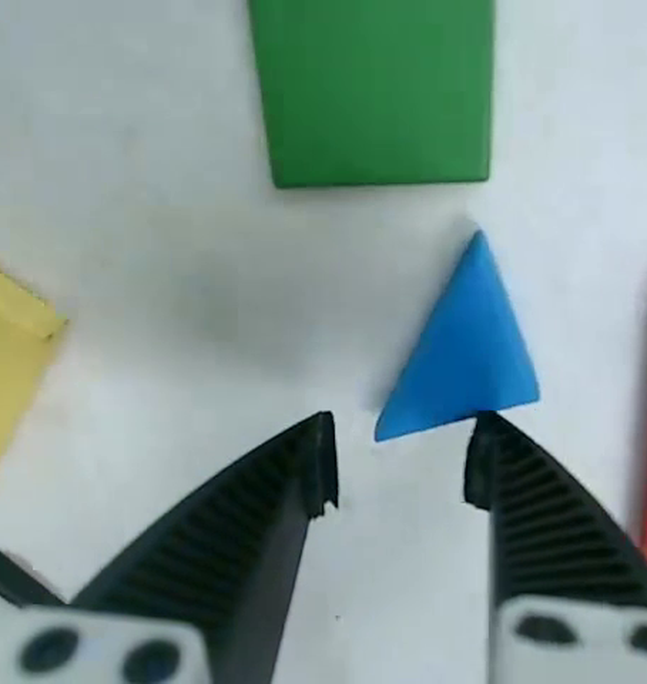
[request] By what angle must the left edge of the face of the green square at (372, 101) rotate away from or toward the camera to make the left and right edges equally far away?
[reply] turn it toward the camera by 8°
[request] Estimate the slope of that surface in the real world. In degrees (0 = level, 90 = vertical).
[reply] 1°
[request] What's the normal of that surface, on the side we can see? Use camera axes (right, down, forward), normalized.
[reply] (-0.21, 0.46, -0.86)
